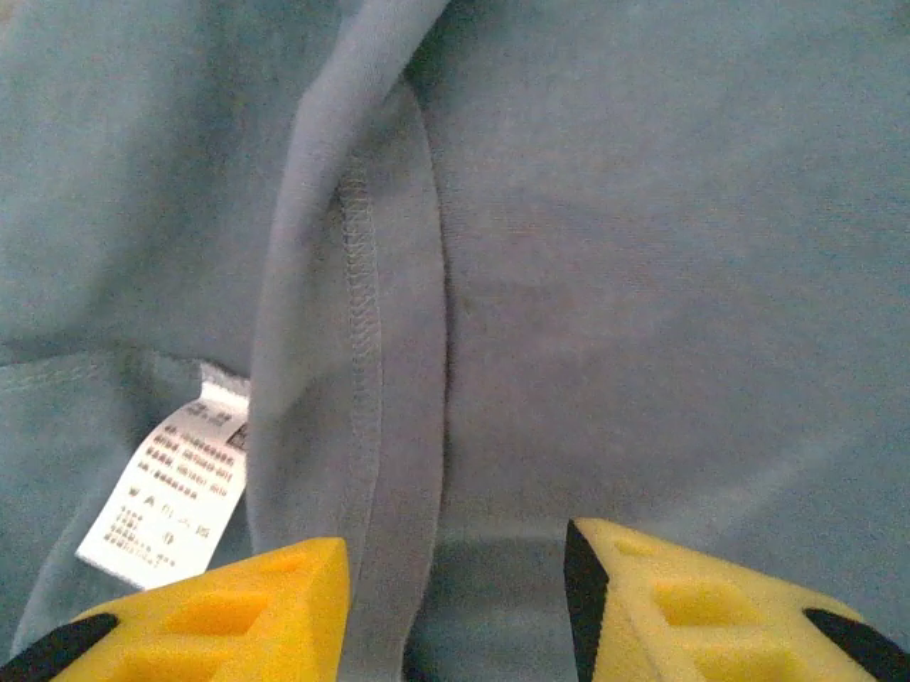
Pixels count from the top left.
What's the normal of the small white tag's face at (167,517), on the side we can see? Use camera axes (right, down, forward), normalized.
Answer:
[-0.05, -0.15, -0.99]
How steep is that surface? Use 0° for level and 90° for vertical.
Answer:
11 deg
